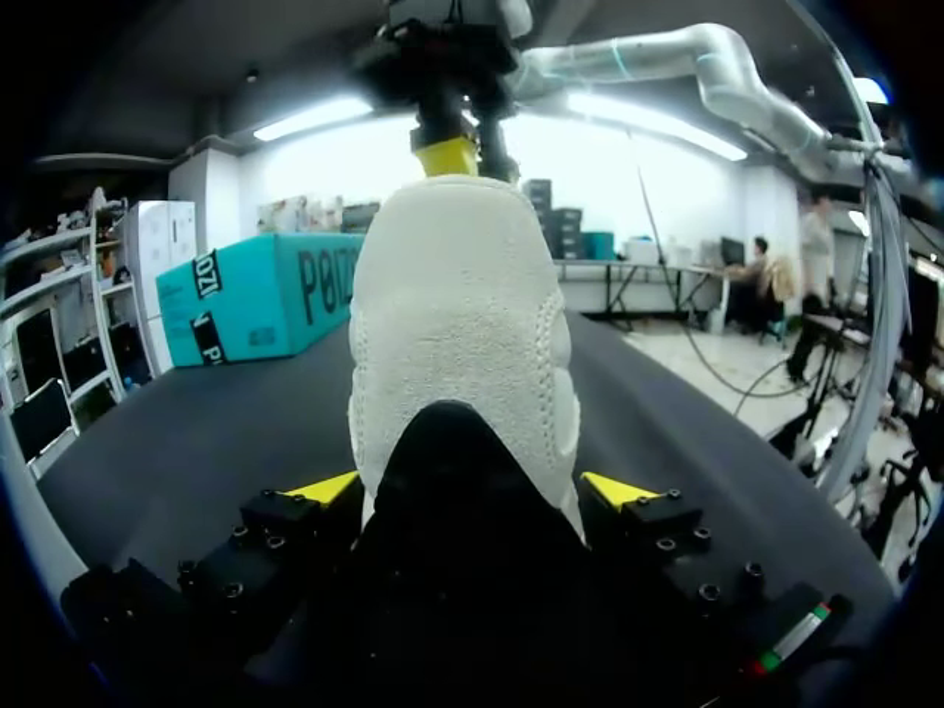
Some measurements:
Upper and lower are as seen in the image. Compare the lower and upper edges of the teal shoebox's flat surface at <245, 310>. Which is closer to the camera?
the upper edge
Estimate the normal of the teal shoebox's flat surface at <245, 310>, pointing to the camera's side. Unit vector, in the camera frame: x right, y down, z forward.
(0.05, 0.35, -0.94)
